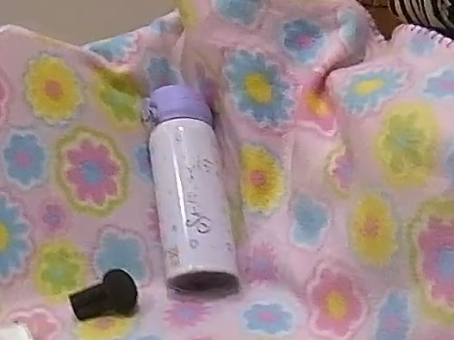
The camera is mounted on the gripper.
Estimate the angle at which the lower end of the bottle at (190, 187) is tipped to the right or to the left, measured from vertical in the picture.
right by 7°
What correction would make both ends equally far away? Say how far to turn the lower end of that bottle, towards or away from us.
turn it away from us by 27°
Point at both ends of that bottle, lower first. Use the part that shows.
(201, 292) and (176, 85)
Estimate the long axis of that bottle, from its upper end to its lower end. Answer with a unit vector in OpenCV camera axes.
(0.10, 0.88, -0.46)
